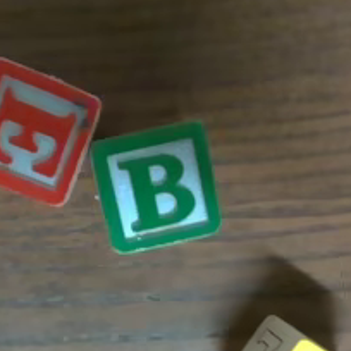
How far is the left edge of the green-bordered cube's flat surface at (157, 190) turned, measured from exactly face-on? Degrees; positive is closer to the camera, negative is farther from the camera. 7
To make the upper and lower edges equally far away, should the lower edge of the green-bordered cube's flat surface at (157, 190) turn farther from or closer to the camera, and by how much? Turn it 1 degree closer to the camera.
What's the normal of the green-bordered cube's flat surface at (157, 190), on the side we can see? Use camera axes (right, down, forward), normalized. x=0.15, y=0.00, z=-0.99
